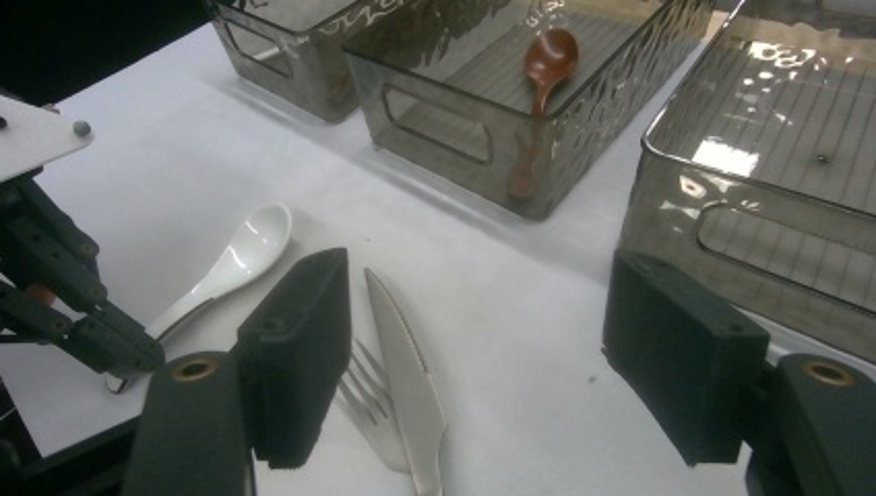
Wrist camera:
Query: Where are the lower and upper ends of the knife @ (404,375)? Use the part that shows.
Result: (439,495) and (373,267)
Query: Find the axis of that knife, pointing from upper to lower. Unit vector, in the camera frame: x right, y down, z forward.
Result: x=0.31, y=0.75, z=-0.59
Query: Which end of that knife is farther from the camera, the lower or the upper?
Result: Upper.
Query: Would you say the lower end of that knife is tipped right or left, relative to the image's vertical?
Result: Right.
